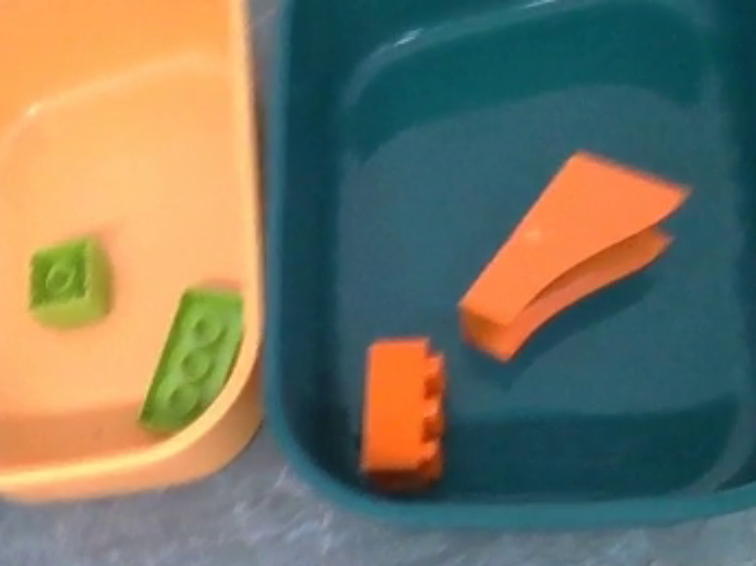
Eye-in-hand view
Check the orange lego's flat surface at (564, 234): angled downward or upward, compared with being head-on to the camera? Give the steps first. Normal (right, down, forward): (-0.12, -0.46, -0.88)
Result: upward
